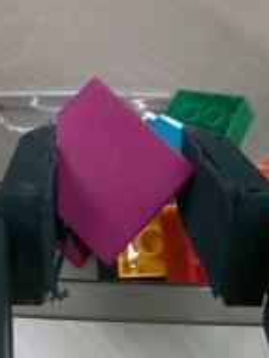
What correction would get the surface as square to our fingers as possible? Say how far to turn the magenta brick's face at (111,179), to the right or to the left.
Turn it to the right by 7 degrees

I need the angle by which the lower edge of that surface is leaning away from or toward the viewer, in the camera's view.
Toward the viewer by 8 degrees

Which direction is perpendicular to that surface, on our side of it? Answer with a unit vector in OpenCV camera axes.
(0.02, -0.15, -0.99)

